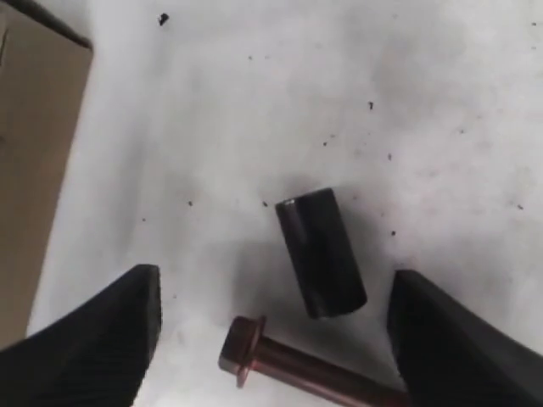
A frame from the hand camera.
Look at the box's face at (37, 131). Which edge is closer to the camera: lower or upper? upper
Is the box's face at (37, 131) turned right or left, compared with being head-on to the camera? right
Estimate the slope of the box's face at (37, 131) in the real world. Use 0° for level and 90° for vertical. 88 degrees
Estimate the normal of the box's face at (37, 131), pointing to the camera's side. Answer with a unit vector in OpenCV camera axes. (0.95, 0.25, -0.20)
